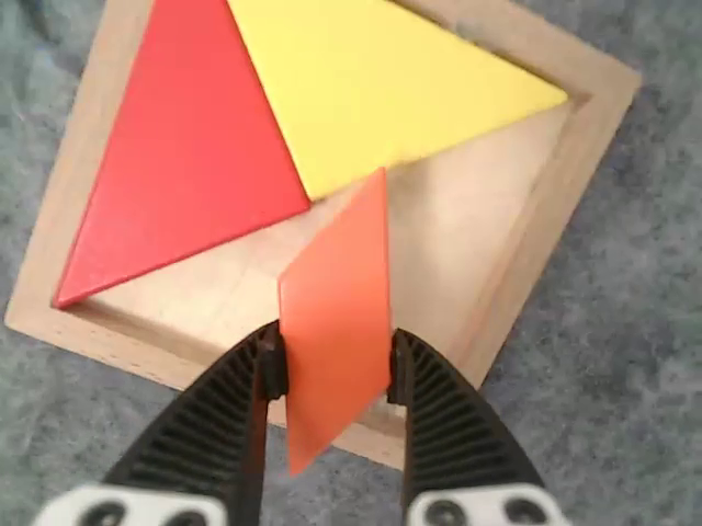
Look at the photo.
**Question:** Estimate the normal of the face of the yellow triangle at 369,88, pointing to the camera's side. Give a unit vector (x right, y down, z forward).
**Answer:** [0.08, 0.21, -0.98]

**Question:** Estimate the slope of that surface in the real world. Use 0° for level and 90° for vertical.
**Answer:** 1°

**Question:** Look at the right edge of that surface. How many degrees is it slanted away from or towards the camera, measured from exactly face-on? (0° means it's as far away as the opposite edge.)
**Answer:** away by 7°

